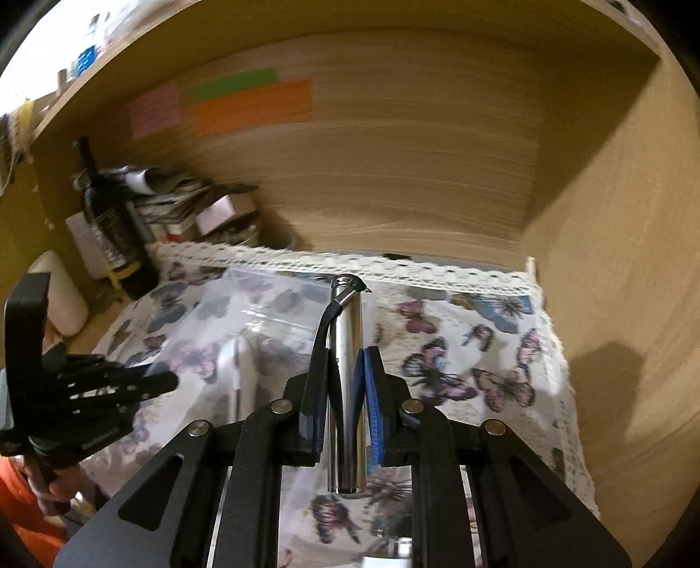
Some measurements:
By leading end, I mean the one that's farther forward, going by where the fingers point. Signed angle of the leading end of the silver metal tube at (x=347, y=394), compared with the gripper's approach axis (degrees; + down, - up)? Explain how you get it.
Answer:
Ends: upper (x=346, y=293); lower (x=347, y=493)
Axis, lower to upper (right, down, forward): (-0.02, -0.83, 0.56)
Fingers: (-0.03, -0.24, 0.97)
Result: -43
